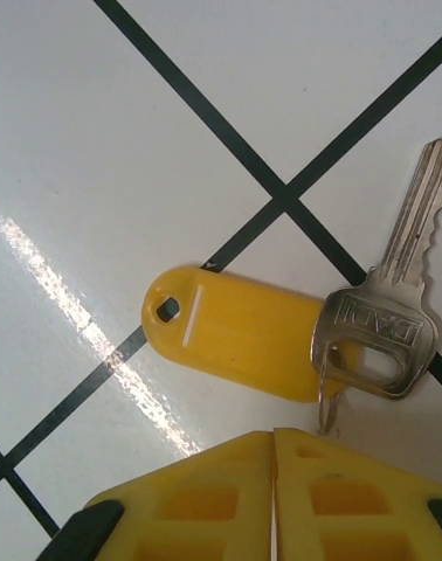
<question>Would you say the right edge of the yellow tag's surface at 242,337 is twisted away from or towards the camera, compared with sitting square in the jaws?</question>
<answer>towards the camera</answer>
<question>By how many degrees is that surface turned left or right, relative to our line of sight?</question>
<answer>left by 15 deg</answer>
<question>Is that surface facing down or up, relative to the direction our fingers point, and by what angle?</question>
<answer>up by 23 deg</answer>
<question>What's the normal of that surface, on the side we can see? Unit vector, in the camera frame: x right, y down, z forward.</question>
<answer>(-0.31, 0.05, -0.95)</answer>
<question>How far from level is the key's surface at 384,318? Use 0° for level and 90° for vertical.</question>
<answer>6 deg</answer>
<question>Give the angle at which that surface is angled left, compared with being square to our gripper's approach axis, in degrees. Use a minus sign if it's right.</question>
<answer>7</answer>
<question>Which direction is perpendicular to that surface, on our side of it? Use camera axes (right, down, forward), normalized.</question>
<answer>(-0.22, -0.01, -0.98)</answer>
